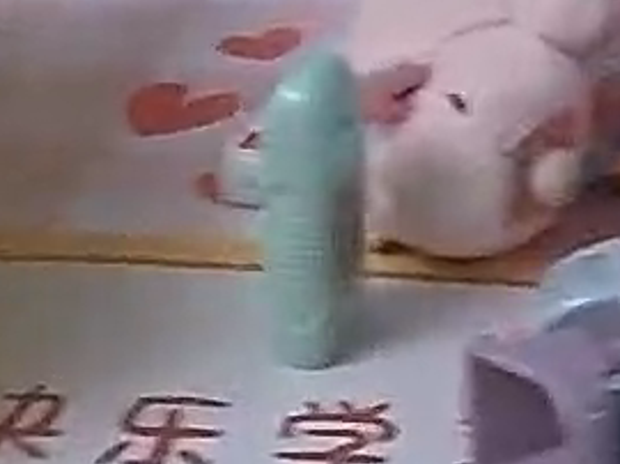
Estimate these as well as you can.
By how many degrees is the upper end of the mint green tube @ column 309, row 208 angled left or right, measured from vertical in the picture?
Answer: 1° left.
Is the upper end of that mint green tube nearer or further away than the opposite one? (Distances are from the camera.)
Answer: Nearer.
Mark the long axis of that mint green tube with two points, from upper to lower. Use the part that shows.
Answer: column 307, row 47 and column 315, row 369
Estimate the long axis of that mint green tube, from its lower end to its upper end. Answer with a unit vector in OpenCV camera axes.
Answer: x=-0.03, y=-0.90, z=-0.44
